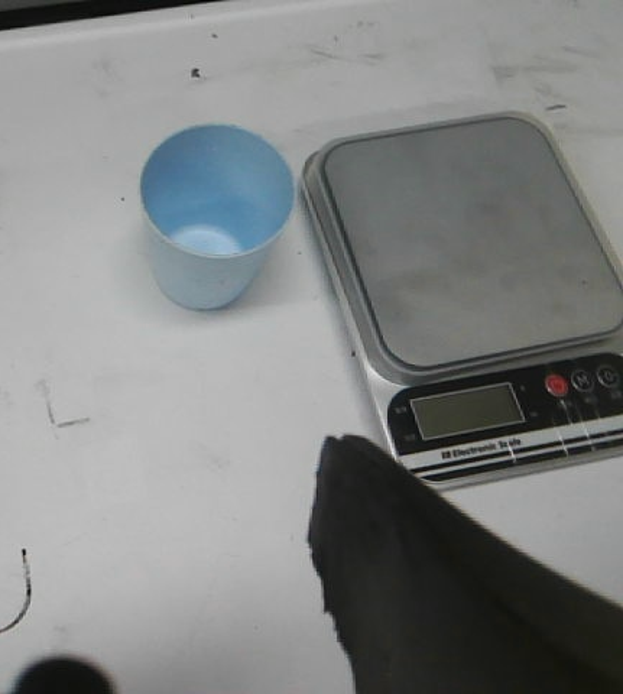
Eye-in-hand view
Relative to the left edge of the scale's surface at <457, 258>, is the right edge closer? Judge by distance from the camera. No
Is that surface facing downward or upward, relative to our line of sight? Upward
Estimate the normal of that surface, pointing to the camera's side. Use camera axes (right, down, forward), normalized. x=0.22, y=-0.35, z=-0.91
